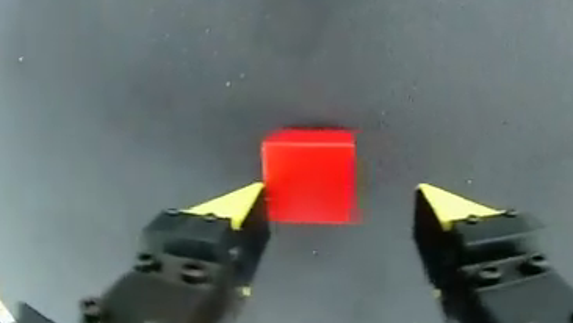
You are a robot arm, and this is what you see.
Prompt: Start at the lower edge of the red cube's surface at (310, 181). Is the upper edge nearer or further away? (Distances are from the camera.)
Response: nearer

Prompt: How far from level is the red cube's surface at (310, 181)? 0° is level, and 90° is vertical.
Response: 2°

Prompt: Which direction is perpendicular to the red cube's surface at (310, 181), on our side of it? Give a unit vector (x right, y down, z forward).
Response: [-0.18, 0.23, -0.96]

